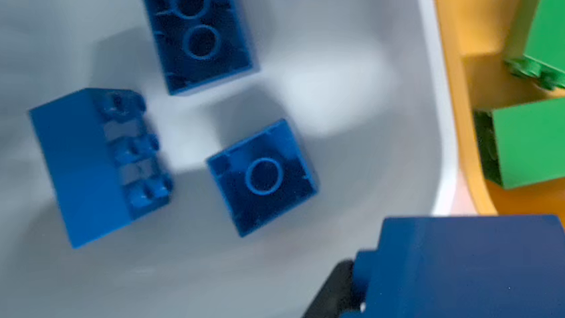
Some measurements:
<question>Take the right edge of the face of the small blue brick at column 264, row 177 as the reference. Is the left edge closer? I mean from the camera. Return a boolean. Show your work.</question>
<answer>Normal (right, down, forward): [-0.17, 0.14, -0.98]
Result: false</answer>
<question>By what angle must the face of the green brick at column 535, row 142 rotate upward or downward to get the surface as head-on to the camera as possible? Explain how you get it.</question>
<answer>Normal (right, down, forward): [-0.14, 0.12, -0.98]
Result: turn it up by 6 deg</answer>
